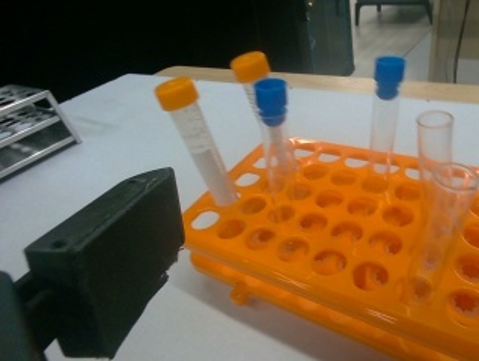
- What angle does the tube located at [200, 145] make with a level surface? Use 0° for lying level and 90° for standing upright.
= 87 degrees
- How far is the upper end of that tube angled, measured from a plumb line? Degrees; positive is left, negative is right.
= 3
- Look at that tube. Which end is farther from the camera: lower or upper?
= lower
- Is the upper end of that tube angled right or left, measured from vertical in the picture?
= left
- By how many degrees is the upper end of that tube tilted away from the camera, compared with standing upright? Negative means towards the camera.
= 1
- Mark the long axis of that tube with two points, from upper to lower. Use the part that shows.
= [169, 80] and [229, 204]
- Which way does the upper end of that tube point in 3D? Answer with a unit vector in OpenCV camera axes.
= (-0.32, -0.77, -0.55)
